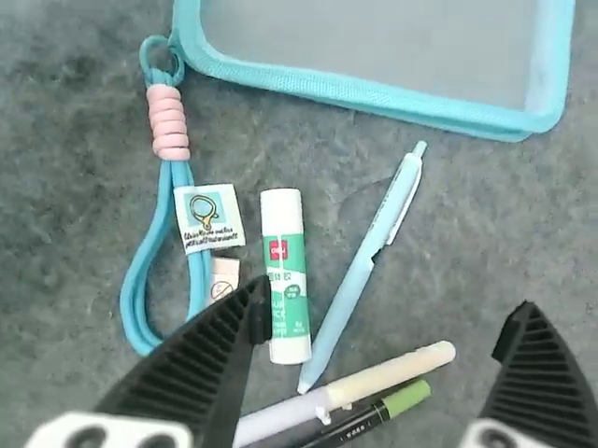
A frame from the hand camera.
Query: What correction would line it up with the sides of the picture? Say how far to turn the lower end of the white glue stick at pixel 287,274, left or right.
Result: turn it 6 degrees left
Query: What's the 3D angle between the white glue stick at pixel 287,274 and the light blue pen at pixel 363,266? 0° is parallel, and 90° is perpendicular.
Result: 35 degrees
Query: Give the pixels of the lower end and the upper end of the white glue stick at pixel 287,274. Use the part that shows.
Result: 296,364 and 278,189
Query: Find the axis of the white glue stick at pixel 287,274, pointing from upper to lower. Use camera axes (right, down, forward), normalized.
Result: [0.11, 0.99, -0.05]
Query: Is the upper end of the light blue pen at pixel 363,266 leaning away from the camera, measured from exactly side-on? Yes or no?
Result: yes
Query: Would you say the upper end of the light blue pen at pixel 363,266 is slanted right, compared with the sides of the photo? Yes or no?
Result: yes
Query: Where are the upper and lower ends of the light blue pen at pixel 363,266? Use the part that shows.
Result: 425,142 and 299,392
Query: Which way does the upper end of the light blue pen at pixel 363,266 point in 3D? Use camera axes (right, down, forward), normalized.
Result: [0.47, -0.87, 0.17]
